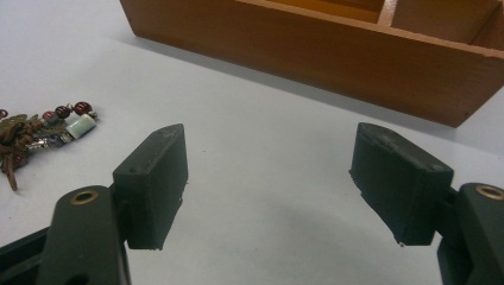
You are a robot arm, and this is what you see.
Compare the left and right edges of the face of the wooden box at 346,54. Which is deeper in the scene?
the left edge
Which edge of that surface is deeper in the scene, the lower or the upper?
the lower edge
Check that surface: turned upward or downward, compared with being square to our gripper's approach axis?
downward
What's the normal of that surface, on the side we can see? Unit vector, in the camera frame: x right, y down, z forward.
x=-0.41, y=0.76, z=-0.50
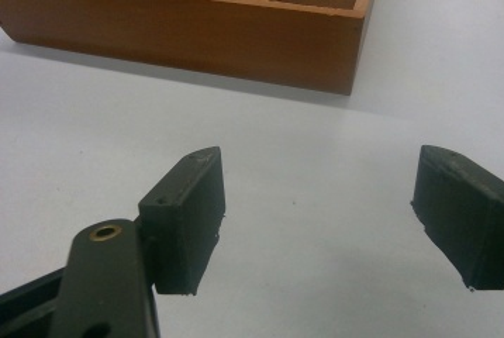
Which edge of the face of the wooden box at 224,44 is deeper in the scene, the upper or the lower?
the lower edge
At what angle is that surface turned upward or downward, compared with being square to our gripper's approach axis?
38 degrees downward
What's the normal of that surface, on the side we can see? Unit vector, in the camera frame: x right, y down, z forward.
x=-0.33, y=0.81, z=-0.50
